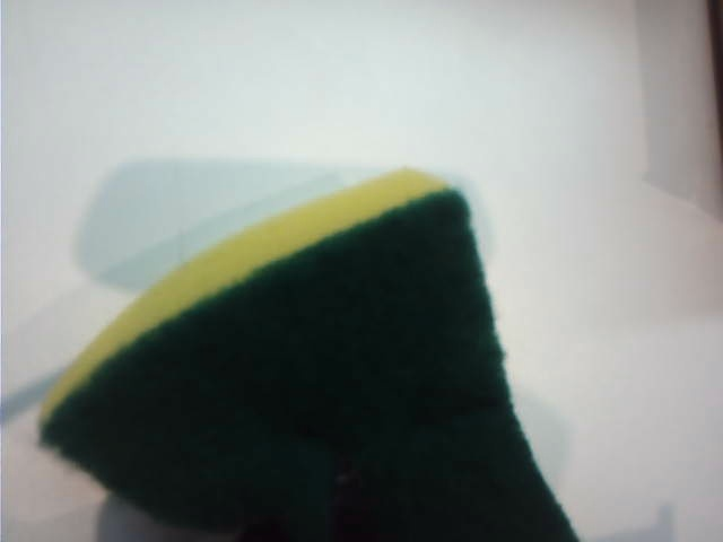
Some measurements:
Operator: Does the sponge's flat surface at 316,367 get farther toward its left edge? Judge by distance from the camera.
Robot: no
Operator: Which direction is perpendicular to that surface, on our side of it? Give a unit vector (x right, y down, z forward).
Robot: (0.31, 0.06, -0.95)
